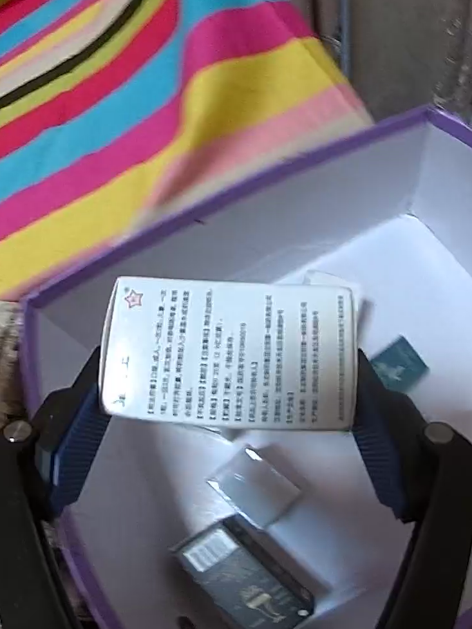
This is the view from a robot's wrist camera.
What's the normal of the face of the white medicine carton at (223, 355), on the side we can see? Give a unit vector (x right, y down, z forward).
x=0.00, y=-0.26, z=-0.97
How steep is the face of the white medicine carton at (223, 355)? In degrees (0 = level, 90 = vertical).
14°.
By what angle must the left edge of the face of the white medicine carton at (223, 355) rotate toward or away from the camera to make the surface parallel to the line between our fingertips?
Turn it 1° toward the camera.
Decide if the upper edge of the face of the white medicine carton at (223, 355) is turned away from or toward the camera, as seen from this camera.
Away.
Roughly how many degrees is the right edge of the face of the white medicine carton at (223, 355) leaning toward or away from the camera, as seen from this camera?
2° toward.
